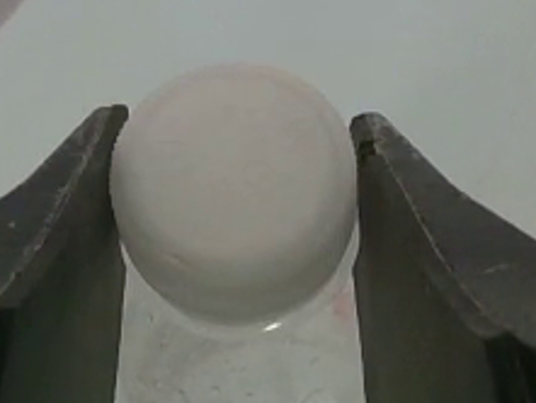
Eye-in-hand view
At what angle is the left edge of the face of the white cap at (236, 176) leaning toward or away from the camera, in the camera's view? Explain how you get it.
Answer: Normal (right, down, forward): [-0.04, -0.38, -0.93]
Result: 4° away
